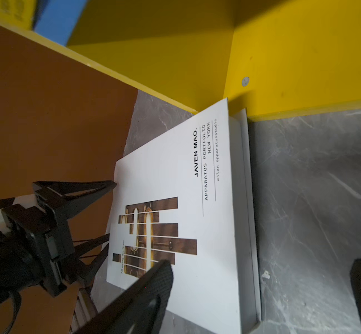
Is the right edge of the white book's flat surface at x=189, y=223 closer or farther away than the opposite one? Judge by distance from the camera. closer
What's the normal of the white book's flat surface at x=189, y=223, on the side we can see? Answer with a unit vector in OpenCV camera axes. x=-0.86, y=-0.08, z=-0.50
